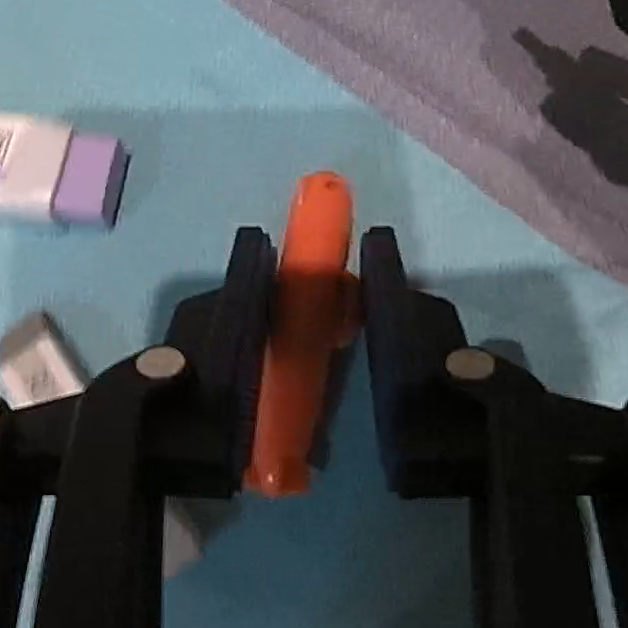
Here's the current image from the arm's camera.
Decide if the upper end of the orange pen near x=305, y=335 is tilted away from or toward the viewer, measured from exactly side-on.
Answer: Away from the viewer.
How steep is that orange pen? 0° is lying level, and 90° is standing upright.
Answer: 4°.
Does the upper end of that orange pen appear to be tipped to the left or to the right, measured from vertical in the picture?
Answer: To the right.
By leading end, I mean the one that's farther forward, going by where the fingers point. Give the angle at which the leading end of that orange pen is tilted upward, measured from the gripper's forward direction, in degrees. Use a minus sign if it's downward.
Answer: 39
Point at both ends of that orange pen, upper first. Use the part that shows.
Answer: x=331, y=171 and x=278, y=497
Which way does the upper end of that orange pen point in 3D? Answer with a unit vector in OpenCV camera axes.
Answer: x=0.15, y=-0.95, z=0.26
